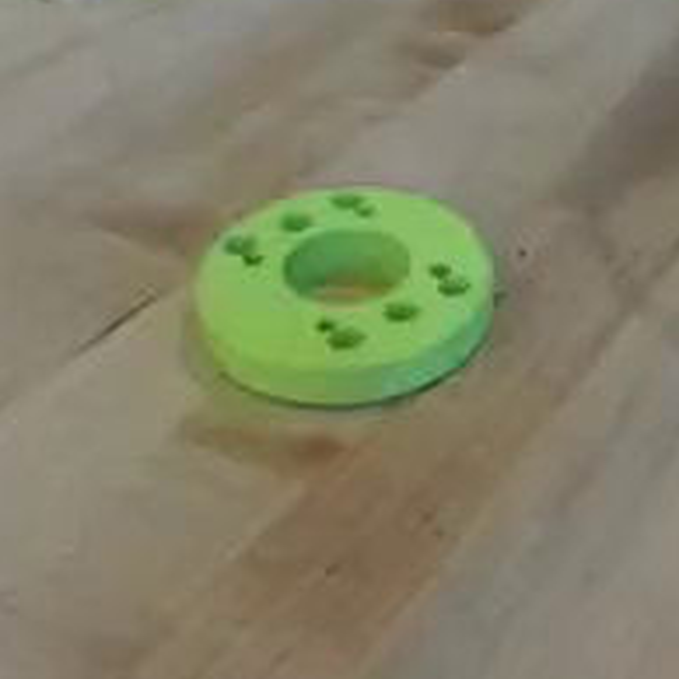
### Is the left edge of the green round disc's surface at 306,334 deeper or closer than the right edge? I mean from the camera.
deeper

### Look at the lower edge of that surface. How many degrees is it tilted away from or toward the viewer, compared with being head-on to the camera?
47° toward

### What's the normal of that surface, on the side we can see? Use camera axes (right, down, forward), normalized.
(-0.10, -0.73, -0.68)

